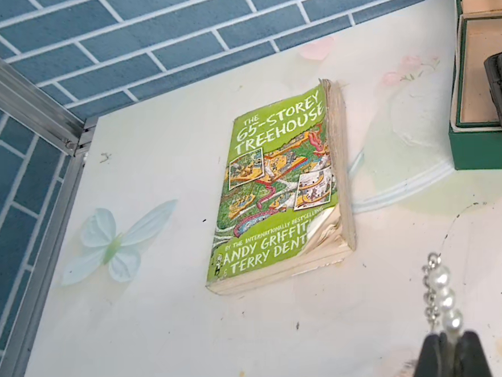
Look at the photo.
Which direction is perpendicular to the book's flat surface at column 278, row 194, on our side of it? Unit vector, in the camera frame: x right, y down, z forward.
(-0.56, -0.50, -0.66)
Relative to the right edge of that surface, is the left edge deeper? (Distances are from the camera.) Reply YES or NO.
YES
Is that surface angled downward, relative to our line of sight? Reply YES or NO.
NO
